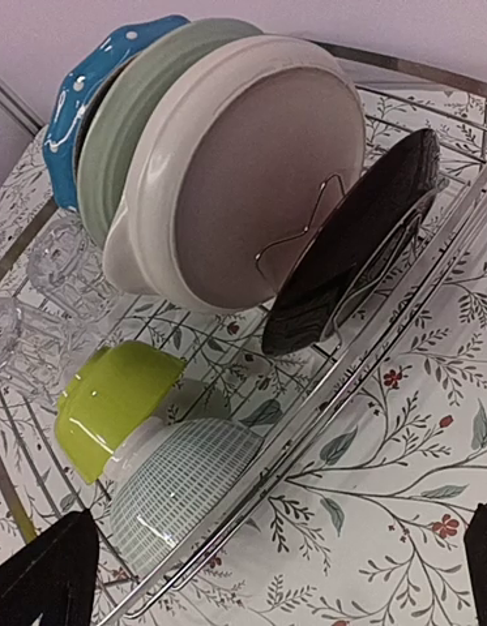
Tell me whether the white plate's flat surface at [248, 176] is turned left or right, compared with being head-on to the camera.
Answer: right
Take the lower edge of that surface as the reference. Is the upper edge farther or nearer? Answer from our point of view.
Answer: nearer
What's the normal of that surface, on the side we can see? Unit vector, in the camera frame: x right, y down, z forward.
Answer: [0.63, 0.51, -0.59]
